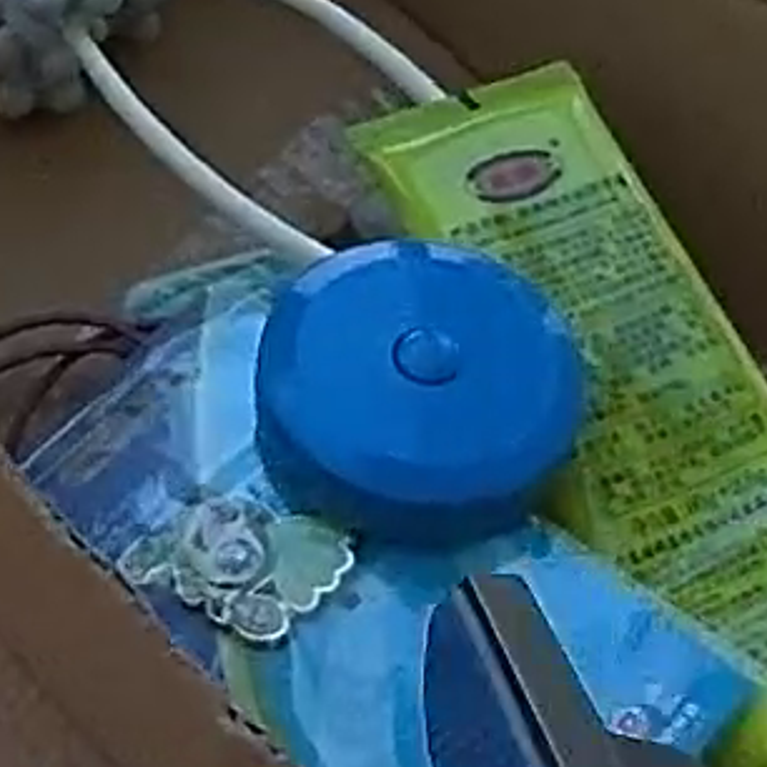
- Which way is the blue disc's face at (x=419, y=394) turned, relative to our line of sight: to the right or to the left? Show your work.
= Normal (right, down, forward): x=0.13, y=-0.53, z=-0.84
Result: Right
